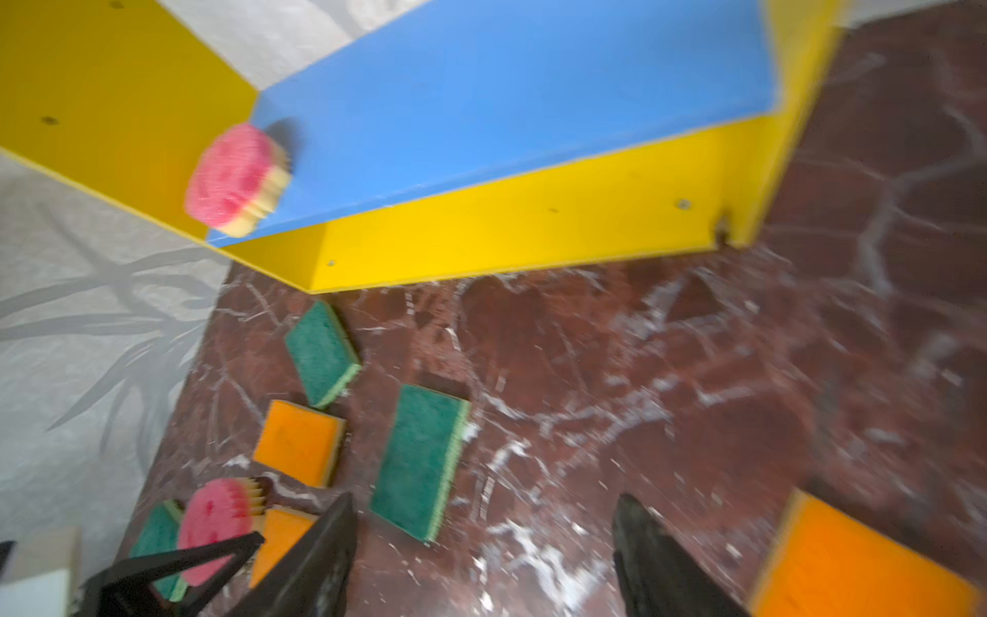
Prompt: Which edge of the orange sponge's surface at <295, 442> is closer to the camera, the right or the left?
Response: The right edge.

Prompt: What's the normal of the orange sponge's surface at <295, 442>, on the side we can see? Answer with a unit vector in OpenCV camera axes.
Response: [-0.40, -0.31, -0.86]

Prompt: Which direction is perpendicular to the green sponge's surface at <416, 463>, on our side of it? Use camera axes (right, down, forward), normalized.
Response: [-0.42, -0.33, -0.85]

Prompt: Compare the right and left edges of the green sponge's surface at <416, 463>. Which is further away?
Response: The left edge.

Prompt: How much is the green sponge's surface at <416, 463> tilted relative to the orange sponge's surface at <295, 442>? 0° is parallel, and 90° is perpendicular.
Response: 1°.

